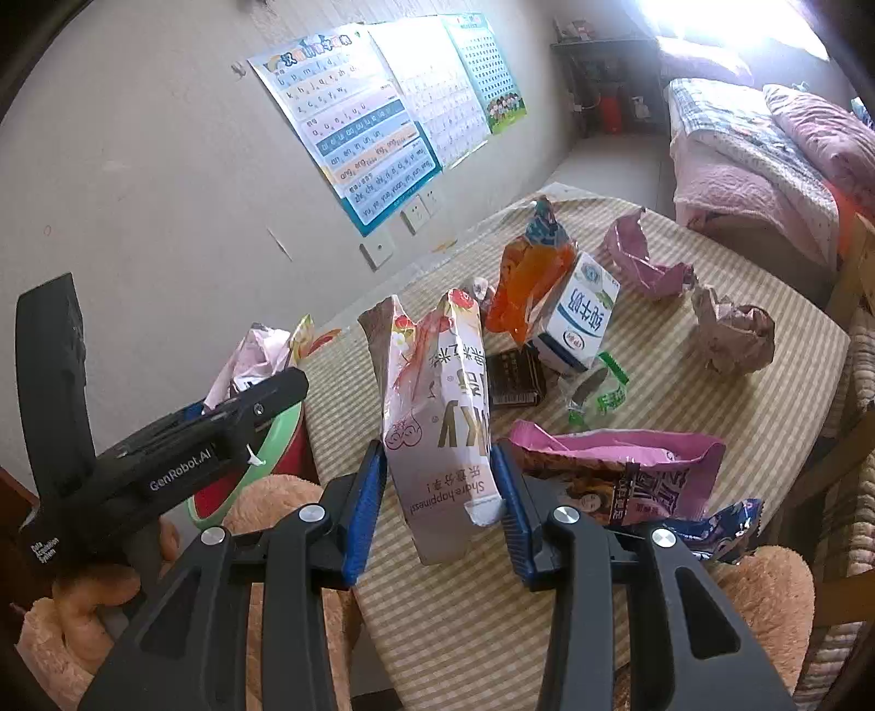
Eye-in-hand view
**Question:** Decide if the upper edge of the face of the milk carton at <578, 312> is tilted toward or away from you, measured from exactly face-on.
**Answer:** Away

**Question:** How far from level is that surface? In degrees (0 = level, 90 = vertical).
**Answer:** 45 deg

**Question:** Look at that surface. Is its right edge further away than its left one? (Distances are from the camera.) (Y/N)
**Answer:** Y

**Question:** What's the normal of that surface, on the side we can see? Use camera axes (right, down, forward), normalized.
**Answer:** (0.25, -0.29, -0.92)

